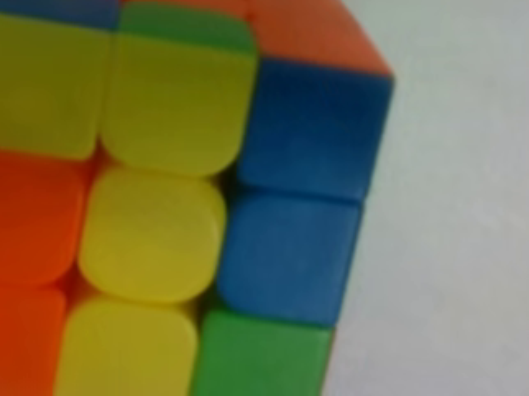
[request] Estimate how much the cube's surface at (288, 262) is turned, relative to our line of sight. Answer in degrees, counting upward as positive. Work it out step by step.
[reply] Normal (right, down, forward): (0.05, 0.35, -0.94)
Result: -24
